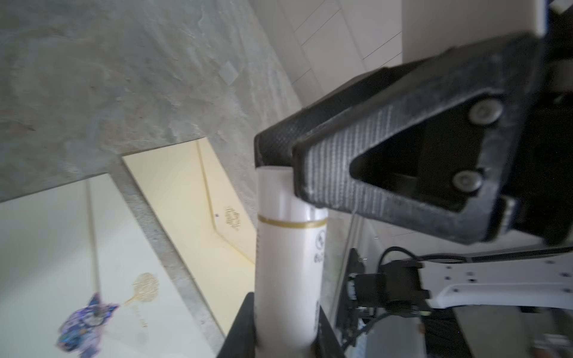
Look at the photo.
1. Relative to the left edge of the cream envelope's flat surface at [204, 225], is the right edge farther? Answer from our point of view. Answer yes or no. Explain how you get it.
Normal (right, down, forward): [0.75, -0.35, -0.56]
Result: yes
